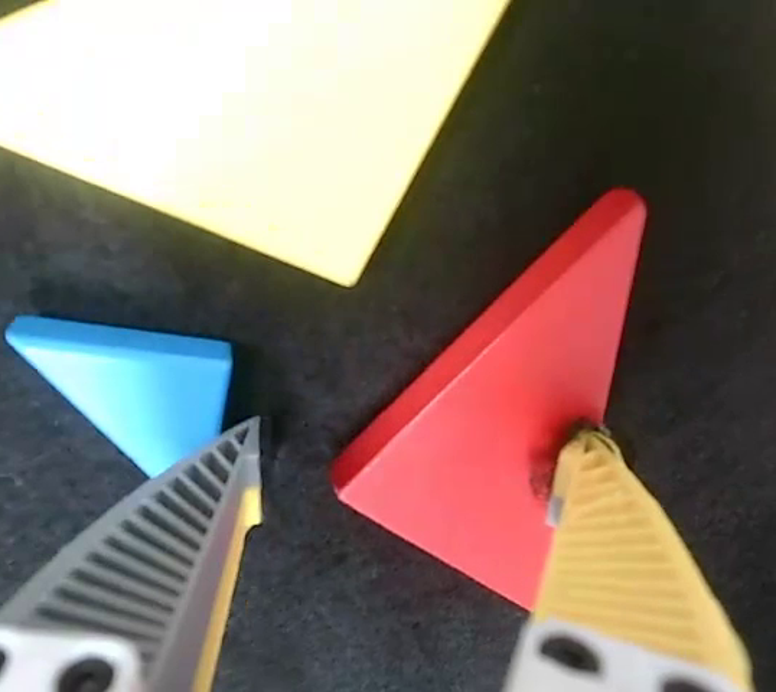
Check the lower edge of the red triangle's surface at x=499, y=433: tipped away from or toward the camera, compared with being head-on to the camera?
Away from the camera
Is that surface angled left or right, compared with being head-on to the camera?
Right
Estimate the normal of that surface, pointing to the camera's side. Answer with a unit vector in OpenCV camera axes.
[0.21, 0.53, -0.82]
